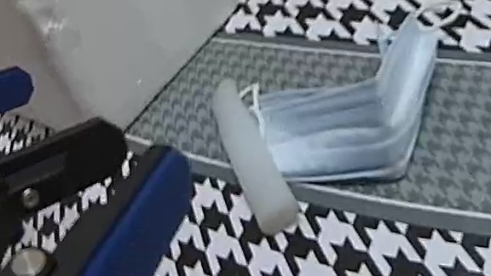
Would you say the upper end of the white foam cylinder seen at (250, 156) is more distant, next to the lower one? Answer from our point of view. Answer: yes
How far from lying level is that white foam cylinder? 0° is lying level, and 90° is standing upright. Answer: 2 degrees
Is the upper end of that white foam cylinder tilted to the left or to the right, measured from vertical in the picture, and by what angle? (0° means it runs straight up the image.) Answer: left by 23 degrees
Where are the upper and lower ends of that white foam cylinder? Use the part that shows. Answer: (219, 80) and (284, 230)
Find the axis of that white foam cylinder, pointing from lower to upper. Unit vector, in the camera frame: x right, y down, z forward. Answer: (-0.26, -0.62, 0.74)
